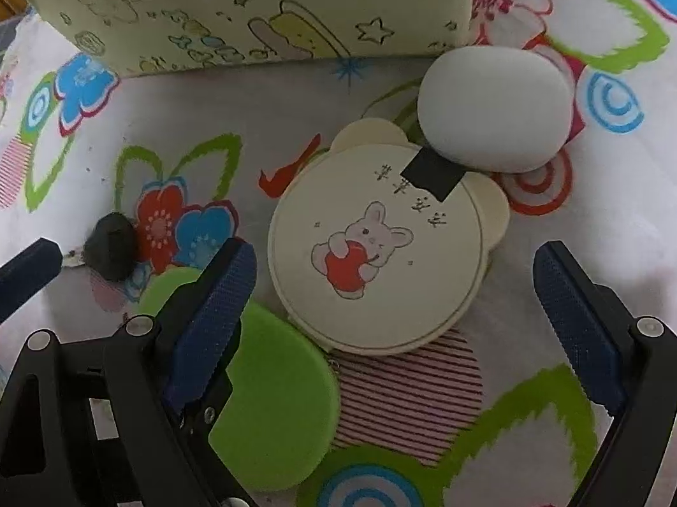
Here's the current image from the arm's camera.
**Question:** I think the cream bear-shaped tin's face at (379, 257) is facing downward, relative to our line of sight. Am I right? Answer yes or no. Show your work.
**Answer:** Normal (right, down, forward): [-0.26, -0.18, -0.95]
Result: no

